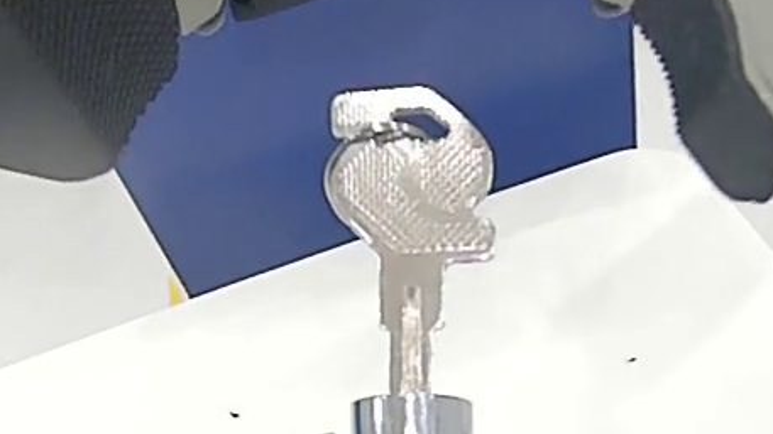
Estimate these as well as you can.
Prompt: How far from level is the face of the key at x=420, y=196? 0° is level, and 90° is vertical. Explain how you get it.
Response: Normal (right, down, forward): (-0.04, -0.39, -0.92)
Up: (-0.27, -0.81, -0.53)
Result: 36°

